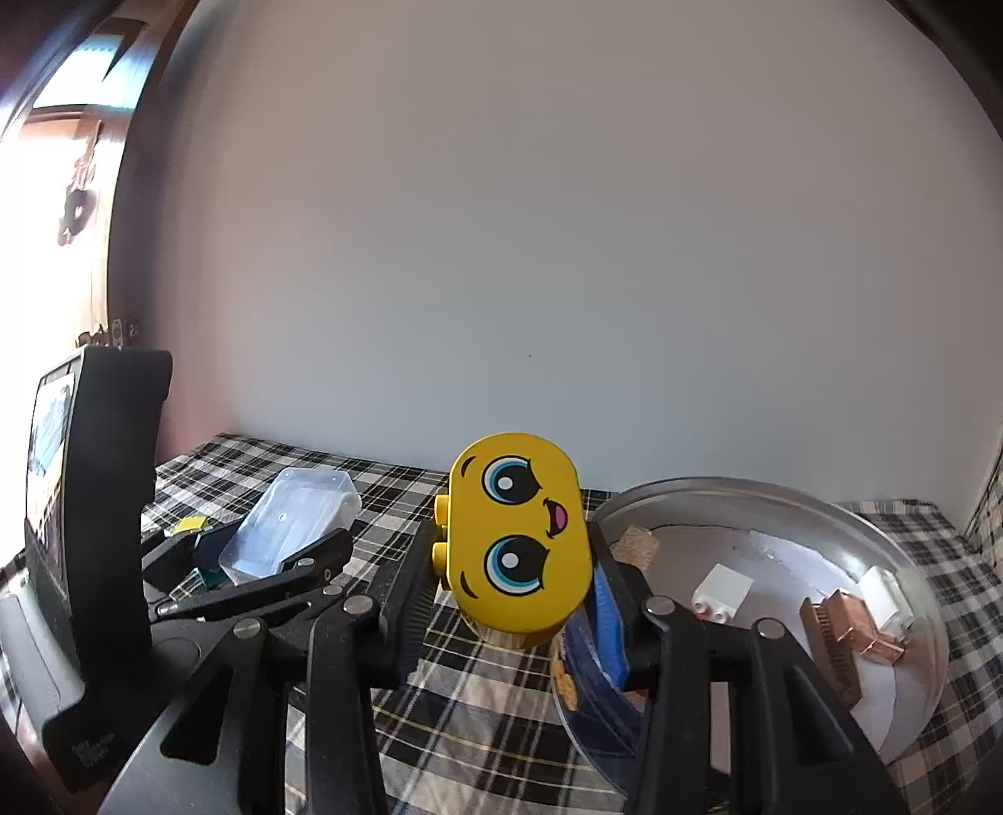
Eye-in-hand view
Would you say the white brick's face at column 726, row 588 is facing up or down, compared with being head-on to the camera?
Up.

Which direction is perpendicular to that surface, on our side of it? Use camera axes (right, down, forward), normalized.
[0.00, -0.95, -0.30]

